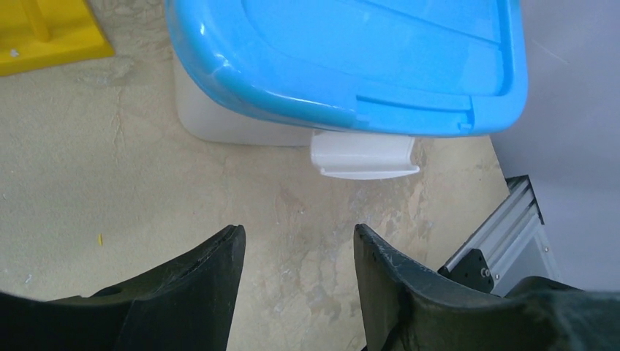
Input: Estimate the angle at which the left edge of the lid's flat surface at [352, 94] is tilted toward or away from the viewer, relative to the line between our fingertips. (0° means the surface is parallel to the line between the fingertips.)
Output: toward the viewer by 30°
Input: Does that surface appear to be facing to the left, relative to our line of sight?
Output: no
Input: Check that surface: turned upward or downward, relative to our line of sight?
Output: upward
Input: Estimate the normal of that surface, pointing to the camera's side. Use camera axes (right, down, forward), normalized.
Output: x=0.49, y=-0.19, z=-0.85
